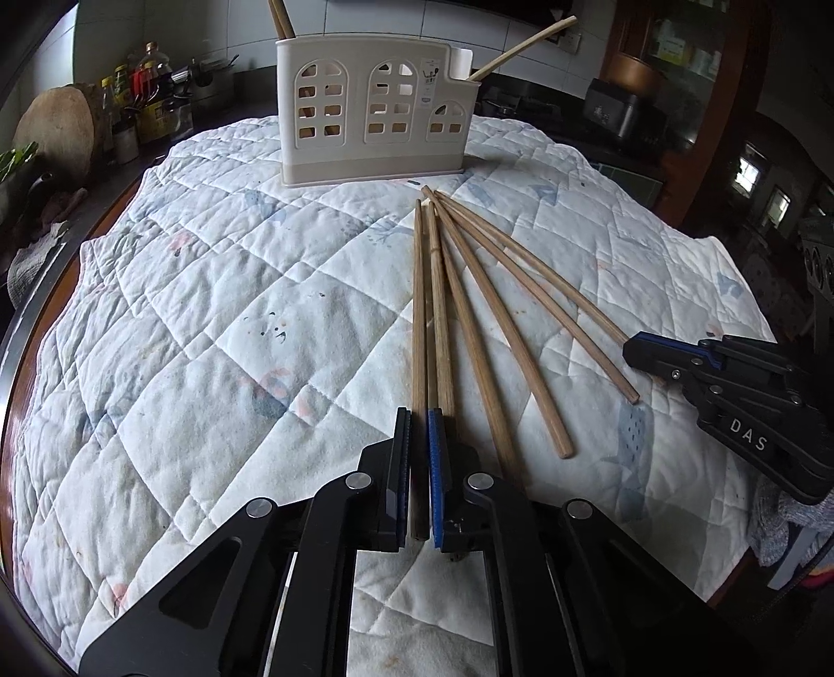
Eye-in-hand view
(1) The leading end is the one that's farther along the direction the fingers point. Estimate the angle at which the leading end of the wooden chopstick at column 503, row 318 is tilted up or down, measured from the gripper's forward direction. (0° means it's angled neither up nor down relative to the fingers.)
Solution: 37 deg up.
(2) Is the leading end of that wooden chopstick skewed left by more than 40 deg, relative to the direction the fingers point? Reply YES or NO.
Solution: NO
